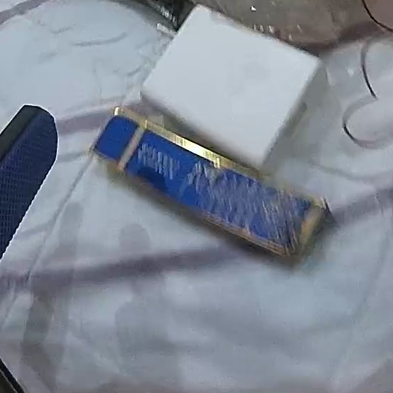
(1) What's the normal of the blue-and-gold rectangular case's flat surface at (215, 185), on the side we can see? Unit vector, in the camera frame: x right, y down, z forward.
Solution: [-0.32, -0.08, -0.94]
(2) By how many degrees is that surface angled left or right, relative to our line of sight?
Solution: left by 17 degrees
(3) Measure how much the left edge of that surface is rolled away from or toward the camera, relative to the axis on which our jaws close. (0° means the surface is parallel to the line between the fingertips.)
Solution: away by 14 degrees
